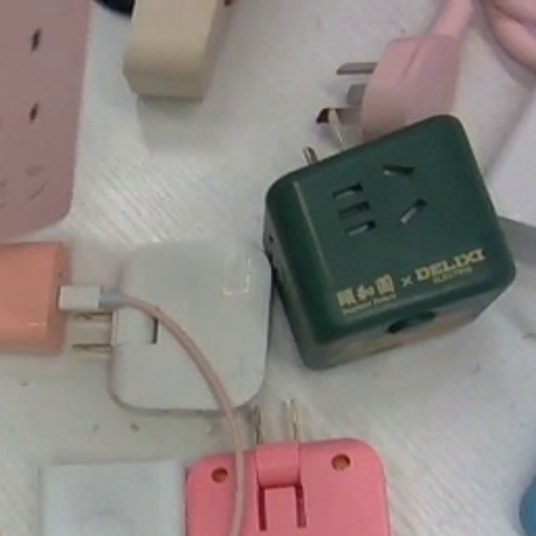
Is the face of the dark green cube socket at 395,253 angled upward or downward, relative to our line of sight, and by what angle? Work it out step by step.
Normal (right, down, forward): (0.02, -0.30, -0.95)
Result: 18° up

